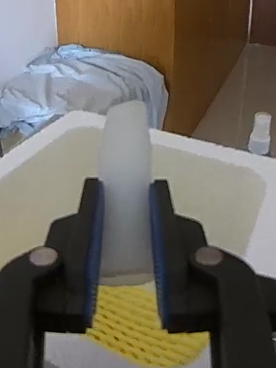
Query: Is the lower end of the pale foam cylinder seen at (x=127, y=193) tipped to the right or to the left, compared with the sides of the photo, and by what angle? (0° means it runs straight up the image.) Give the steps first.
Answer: Ends: lower (x=130, y=284); upper (x=124, y=101)
Result: right by 2°
